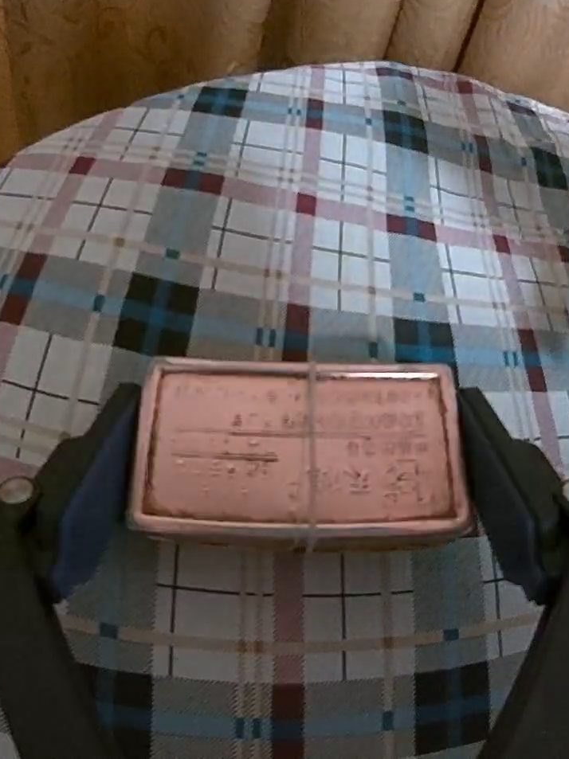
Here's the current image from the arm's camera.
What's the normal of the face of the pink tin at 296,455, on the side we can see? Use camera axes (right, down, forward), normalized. (0.02, -0.40, -0.92)
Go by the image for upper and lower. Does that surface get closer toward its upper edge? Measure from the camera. nope
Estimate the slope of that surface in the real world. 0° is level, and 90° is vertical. 10°
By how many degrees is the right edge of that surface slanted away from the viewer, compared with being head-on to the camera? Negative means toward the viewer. 2
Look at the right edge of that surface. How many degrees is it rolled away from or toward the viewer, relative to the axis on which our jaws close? away by 2°
